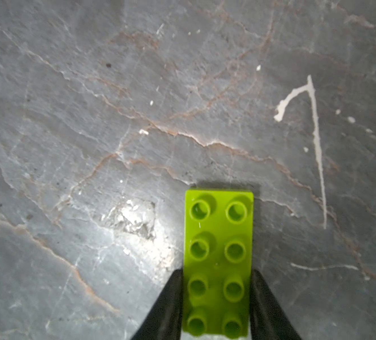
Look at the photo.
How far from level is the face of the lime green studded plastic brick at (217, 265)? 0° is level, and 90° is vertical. 3°.
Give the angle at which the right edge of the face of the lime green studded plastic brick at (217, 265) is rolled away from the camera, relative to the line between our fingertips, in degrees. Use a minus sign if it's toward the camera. -3
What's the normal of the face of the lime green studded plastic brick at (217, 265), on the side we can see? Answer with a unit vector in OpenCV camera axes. x=-0.20, y=-0.02, z=-0.98
